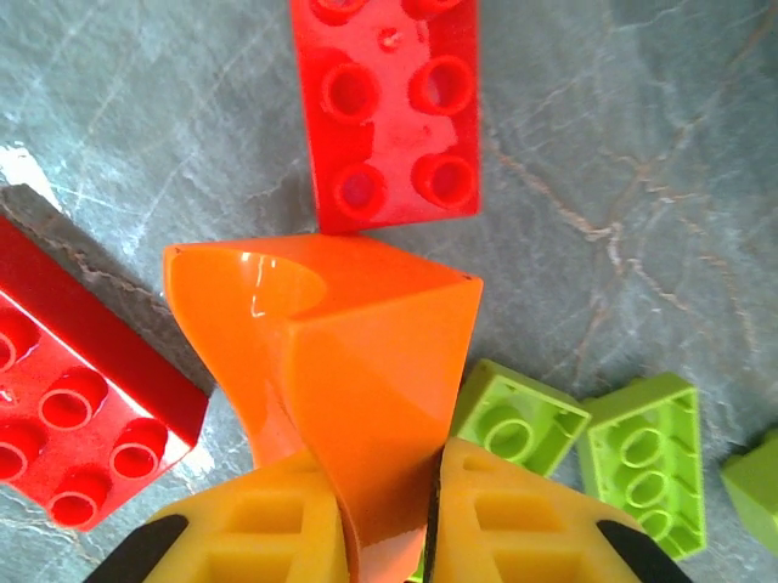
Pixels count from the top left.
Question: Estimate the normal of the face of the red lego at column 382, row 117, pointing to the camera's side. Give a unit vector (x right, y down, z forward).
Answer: [0.19, 0.36, -0.91]

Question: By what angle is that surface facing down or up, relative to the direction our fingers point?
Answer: Up by 4 degrees

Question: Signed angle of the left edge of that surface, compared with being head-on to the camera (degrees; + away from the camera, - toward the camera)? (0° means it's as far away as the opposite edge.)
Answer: -10

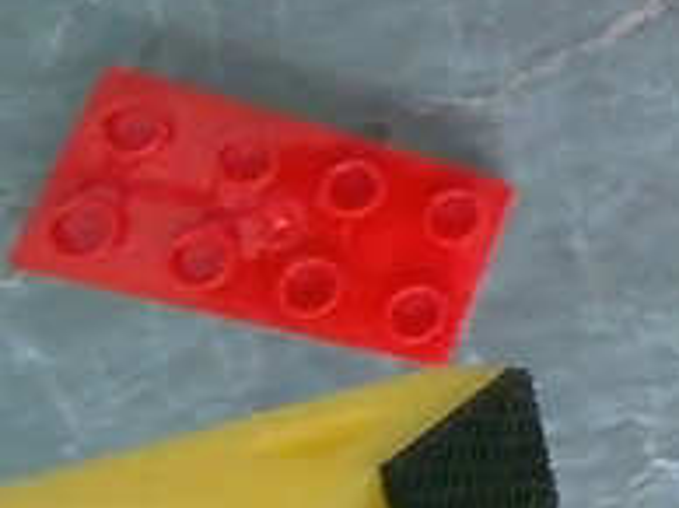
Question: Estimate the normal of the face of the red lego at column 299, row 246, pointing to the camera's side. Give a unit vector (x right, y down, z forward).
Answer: [-0.02, 0.09, -1.00]

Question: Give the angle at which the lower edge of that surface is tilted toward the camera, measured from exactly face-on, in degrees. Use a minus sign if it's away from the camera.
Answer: -5

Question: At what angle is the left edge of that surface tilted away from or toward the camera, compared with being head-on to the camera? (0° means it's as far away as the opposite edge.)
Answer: Away by 3 degrees

